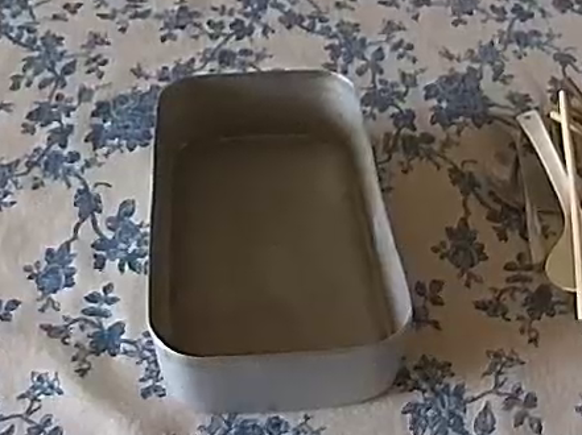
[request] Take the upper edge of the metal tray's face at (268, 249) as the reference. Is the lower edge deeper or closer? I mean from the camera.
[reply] closer
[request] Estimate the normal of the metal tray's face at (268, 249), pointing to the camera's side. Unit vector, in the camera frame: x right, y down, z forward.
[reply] x=0.00, y=-0.66, z=-0.75
